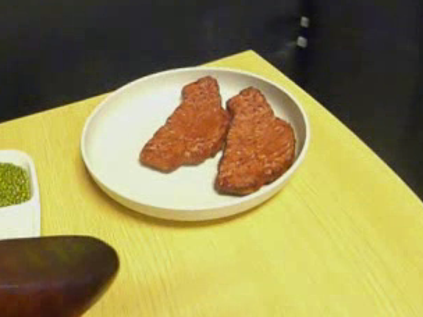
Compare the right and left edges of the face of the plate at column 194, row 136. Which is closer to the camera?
Right.
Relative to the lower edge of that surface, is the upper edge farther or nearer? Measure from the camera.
Farther.
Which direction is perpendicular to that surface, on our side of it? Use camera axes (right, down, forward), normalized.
(-0.07, -0.66, -0.75)
